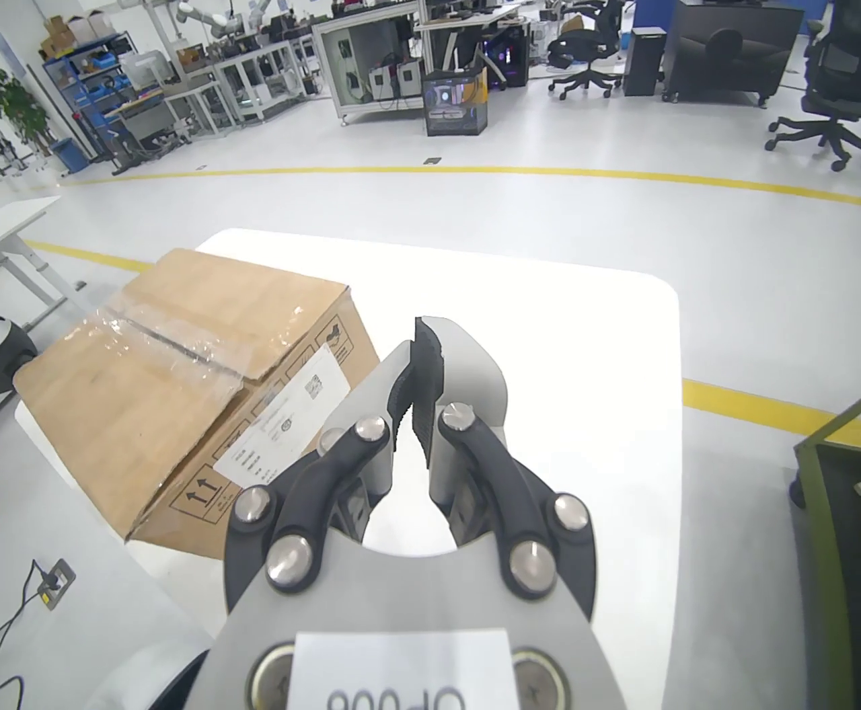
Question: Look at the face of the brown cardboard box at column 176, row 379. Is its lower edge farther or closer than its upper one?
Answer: Closer

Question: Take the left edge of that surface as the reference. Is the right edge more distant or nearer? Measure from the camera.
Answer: Nearer

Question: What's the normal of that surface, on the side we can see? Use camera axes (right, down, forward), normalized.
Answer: x=-0.12, y=-0.61, z=-0.78

